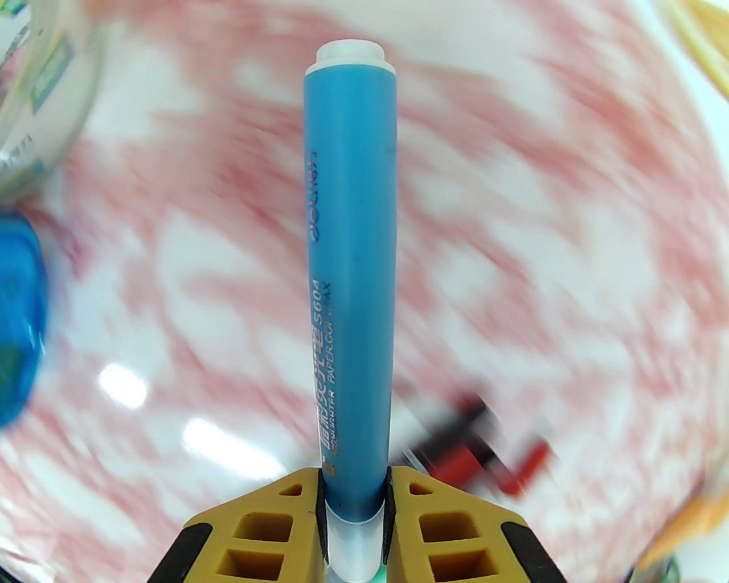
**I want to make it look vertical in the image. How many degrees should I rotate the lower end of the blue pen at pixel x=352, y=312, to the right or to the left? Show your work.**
Ends: lower x=353, y=582; upper x=353, y=40
Result: 0 deg

